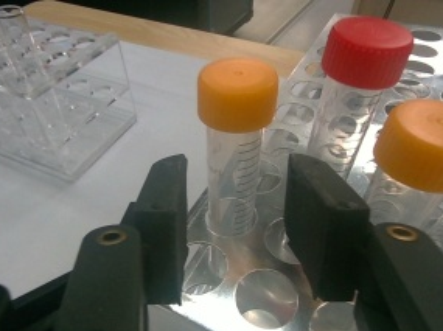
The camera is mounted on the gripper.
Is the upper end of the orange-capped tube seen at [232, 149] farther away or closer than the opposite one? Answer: closer
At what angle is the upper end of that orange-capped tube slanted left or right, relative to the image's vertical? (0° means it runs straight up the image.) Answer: right by 2°
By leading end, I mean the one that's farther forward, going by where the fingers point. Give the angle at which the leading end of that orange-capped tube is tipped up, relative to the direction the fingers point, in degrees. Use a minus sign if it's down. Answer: -60
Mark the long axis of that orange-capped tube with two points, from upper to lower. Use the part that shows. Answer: [235, 59] and [230, 235]
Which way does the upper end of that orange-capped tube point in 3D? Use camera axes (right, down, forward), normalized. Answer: [0.00, -0.71, -0.70]
